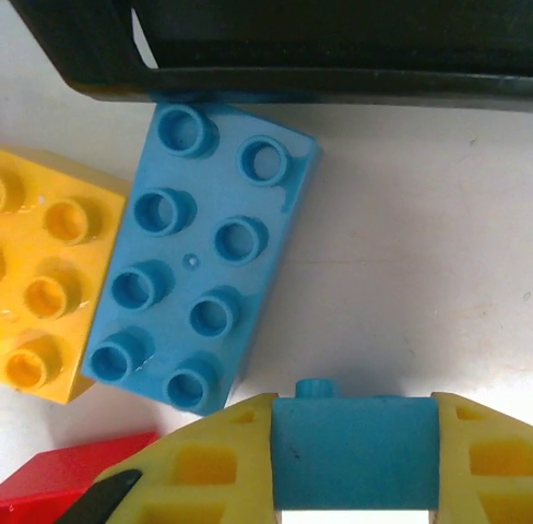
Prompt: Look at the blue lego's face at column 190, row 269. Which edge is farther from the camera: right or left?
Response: the left edge

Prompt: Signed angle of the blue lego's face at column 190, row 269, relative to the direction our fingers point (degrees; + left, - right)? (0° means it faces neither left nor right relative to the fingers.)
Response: -3

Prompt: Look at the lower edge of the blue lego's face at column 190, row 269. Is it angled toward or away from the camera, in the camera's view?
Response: away from the camera

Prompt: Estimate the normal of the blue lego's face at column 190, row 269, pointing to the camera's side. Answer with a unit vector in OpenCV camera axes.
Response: (-0.16, 0.15, -0.98)

